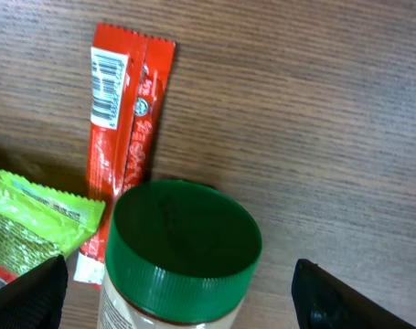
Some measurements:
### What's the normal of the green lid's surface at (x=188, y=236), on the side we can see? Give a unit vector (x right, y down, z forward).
x=0.21, y=-0.85, z=-0.47

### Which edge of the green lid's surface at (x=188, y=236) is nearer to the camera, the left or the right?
the left edge

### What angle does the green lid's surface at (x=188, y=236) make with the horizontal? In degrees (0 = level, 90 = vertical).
87°

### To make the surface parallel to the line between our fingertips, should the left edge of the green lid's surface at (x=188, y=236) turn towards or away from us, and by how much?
turn it 10° away from us

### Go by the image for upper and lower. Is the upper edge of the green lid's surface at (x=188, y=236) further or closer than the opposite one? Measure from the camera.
further

